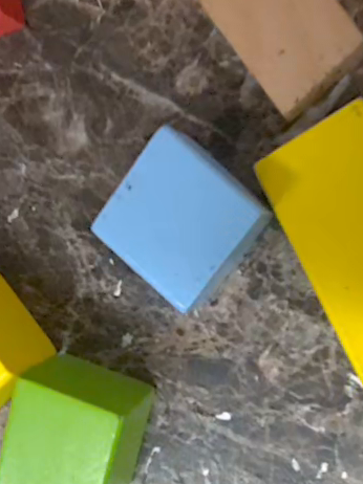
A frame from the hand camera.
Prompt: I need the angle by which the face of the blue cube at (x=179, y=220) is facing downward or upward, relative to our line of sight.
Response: downward by 1 degree

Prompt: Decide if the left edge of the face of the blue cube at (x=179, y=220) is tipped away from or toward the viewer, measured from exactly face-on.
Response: away from the viewer

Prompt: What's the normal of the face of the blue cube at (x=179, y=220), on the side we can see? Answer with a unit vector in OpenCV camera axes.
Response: x=-0.25, y=0.04, z=-0.97

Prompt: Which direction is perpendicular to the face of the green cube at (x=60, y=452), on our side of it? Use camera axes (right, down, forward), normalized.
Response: x=-0.23, y=0.05, z=-0.97

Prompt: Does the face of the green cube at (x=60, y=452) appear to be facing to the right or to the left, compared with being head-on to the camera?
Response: to the left

